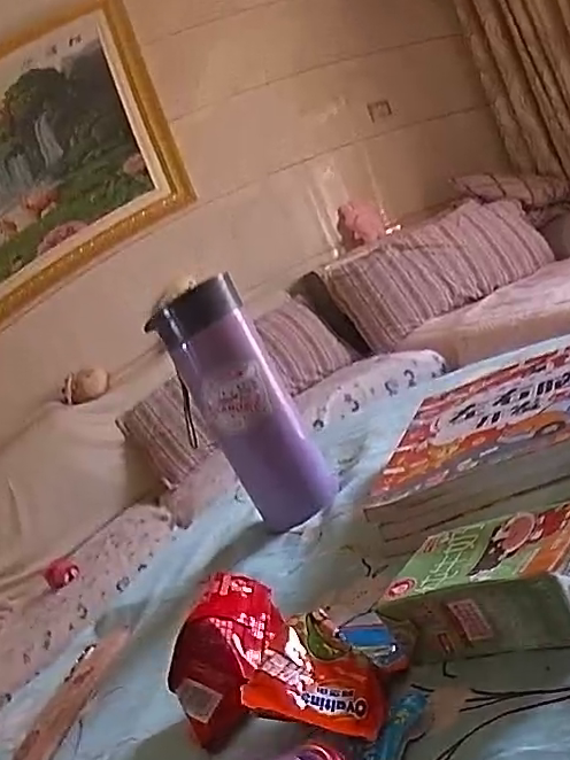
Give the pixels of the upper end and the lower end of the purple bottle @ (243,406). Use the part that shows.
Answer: (186,290) and (307,523)
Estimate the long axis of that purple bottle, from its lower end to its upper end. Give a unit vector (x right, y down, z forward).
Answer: [-0.47, -0.88, -0.03]
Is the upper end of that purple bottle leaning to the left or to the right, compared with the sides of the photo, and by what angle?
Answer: 27° left
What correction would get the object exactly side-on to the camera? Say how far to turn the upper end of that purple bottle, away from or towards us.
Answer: Turn it 2° away from us
